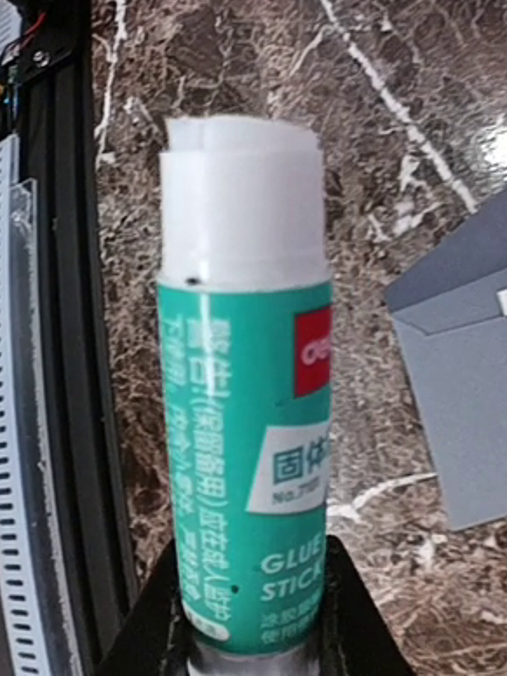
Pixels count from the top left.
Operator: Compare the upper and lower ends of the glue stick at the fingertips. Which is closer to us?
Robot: the upper end
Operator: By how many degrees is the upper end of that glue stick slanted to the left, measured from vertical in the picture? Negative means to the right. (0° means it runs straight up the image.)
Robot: 2
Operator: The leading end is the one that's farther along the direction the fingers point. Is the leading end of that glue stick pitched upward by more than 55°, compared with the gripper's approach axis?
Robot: yes
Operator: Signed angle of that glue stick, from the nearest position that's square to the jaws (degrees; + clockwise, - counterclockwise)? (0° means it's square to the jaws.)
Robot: -1
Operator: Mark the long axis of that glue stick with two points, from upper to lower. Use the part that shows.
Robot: (241,115) and (255,673)
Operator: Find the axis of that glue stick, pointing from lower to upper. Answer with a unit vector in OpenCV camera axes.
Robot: (-0.02, -0.97, -0.26)
